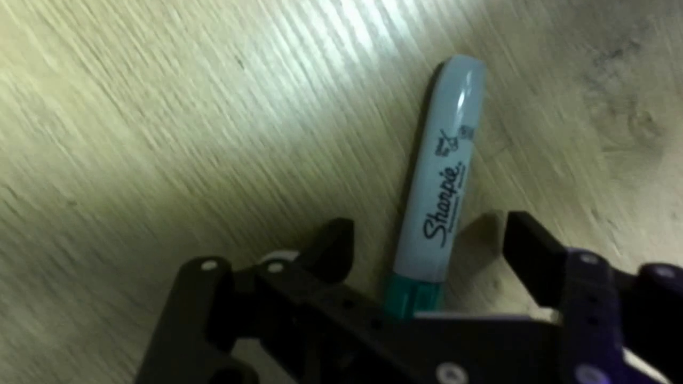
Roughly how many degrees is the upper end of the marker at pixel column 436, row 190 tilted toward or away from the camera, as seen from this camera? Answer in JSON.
{"direction": "none", "degrees": 0}
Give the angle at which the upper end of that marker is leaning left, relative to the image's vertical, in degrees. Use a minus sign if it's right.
-13
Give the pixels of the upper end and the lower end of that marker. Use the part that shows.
column 467, row 56 and column 406, row 319
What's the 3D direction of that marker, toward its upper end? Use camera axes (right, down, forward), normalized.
[0.21, -0.98, -0.06]
